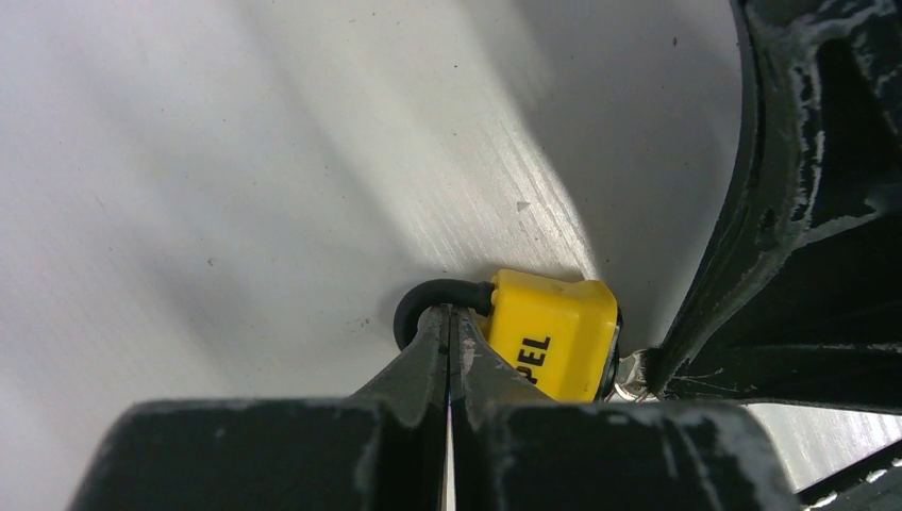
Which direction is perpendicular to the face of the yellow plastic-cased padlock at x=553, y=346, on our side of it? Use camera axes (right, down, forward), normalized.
[-0.07, 0.20, -0.98]
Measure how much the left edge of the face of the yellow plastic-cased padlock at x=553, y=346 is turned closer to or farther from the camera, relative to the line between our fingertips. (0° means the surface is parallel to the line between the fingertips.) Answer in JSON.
{"direction": "farther", "degrees": 3}
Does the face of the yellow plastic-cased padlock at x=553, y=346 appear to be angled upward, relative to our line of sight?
no
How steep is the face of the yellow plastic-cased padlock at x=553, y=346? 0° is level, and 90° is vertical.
6°
